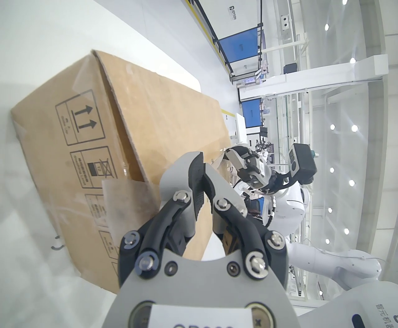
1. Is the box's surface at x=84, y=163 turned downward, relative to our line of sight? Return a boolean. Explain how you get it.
Normal (right, down, forward): (-0.36, 0.23, -0.90)
Result: True
